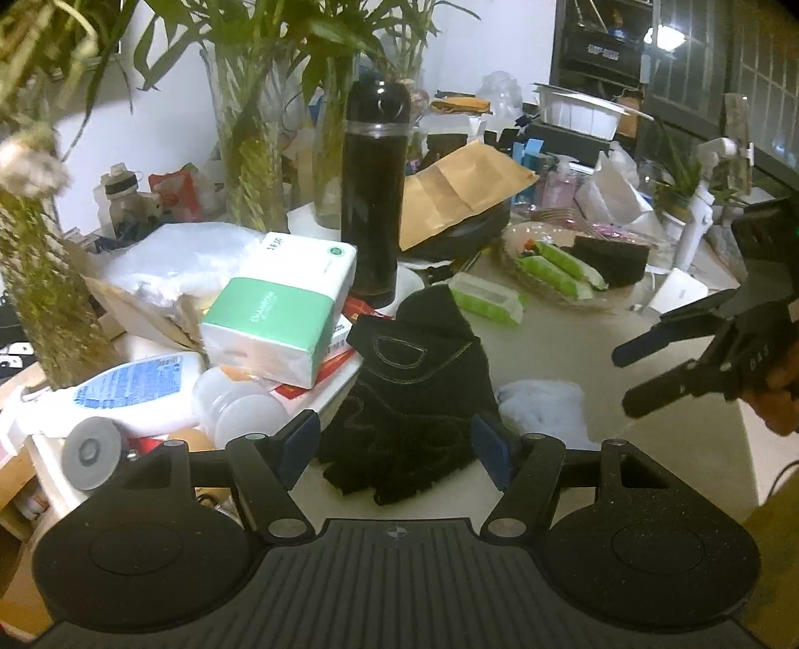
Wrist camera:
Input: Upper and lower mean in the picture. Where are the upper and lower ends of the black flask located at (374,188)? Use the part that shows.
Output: (376,70) and (374,308)
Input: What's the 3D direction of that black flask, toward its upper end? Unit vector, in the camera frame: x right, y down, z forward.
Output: x=0.03, y=-0.81, z=-0.59
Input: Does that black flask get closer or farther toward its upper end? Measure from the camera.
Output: closer
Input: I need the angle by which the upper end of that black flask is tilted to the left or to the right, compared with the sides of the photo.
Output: 0°
